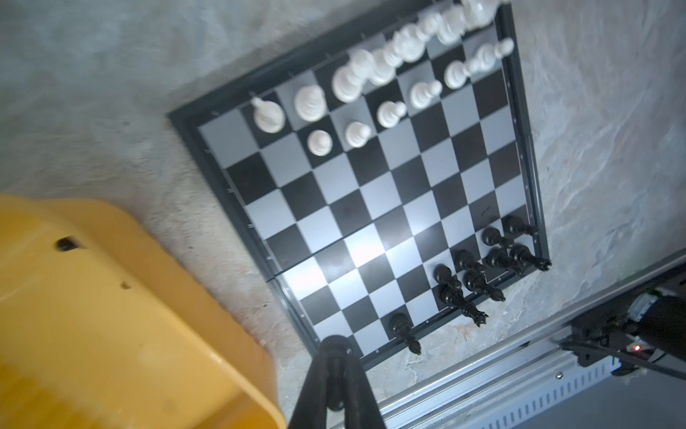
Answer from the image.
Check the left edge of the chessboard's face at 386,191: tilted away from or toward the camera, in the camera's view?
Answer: Toward the camera.
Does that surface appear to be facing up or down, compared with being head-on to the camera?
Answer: Down.
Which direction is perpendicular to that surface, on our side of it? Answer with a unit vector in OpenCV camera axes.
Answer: [0.23, 0.21, -0.95]
